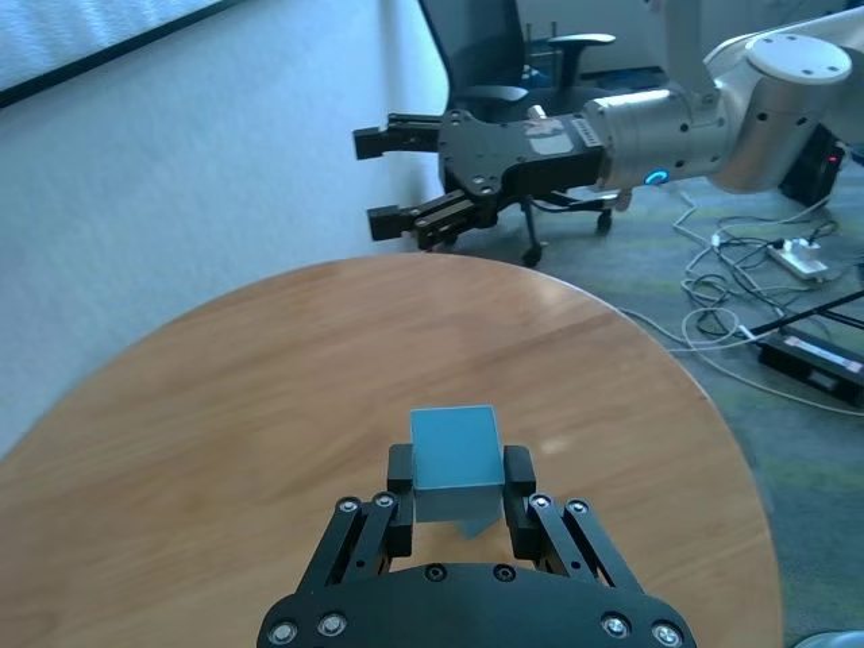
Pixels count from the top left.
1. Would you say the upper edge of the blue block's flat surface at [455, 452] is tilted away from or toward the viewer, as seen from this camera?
away
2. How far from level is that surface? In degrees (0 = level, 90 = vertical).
7 degrees
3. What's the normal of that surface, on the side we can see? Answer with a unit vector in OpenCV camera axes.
x=-0.03, y=-0.73, z=-0.68
